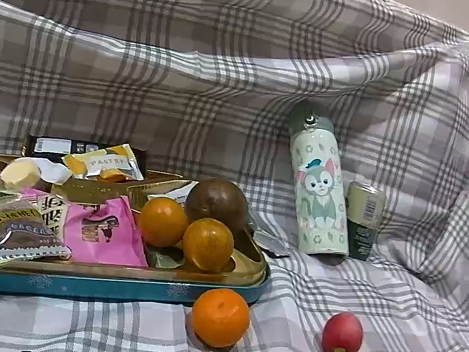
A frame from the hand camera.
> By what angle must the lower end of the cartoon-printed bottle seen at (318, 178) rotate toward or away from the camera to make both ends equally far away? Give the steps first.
Ends: lower (322, 255); upper (306, 101)
Axis, upper to lower (right, down, forward): (0.02, 0.94, -0.34)
Result: turn it 20° away from the camera
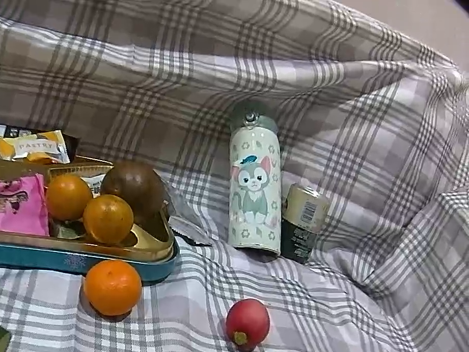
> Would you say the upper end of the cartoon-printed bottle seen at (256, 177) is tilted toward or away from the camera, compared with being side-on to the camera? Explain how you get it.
Ends: upper (253, 102); lower (254, 253)
Axis, lower to upper (right, down, forward): (0.04, -0.93, 0.37)
Result: away
